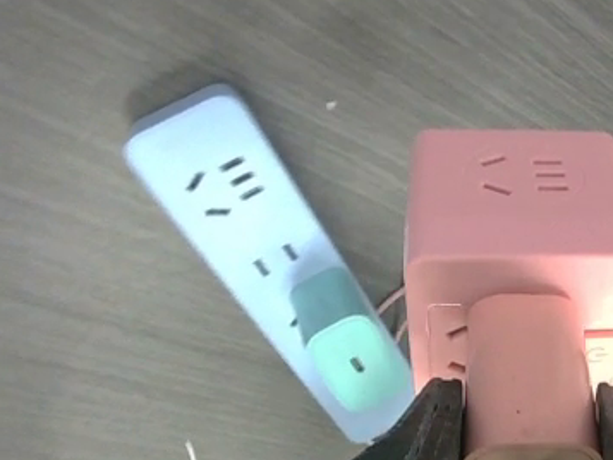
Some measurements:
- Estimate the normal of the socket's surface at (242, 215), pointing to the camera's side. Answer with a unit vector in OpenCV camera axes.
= x=0.15, y=0.38, z=-0.91
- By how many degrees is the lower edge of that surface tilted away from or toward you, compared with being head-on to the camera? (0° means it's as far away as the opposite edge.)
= Away from me by 21 degrees
